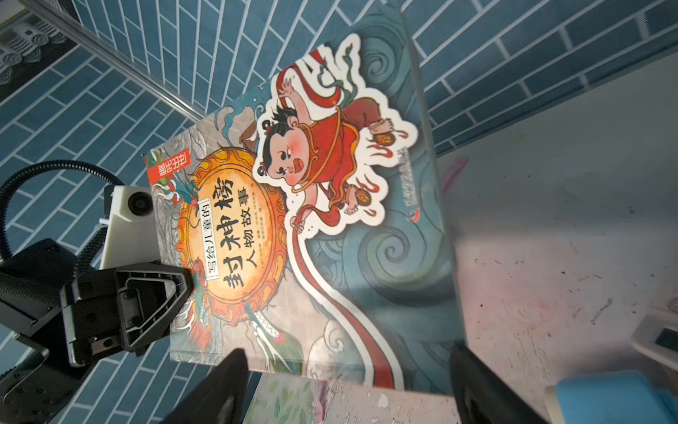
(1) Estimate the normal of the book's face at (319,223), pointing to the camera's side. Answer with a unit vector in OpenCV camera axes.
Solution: (-0.52, -0.06, -0.85)
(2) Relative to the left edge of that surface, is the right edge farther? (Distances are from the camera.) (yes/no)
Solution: no
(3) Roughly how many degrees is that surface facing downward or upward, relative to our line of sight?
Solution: up by 2 deg
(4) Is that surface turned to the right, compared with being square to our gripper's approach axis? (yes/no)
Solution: no
